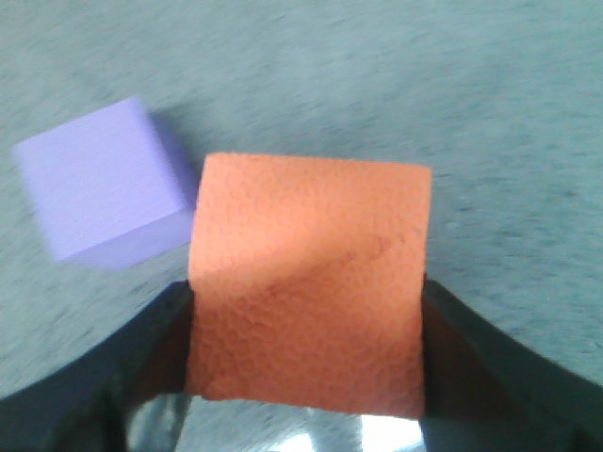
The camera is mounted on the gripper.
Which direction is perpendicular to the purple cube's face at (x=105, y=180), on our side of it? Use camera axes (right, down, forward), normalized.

[-0.08, -0.17, -0.98]

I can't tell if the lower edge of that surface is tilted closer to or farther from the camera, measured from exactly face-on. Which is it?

Closer to the camera.

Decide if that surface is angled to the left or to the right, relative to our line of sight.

To the left.

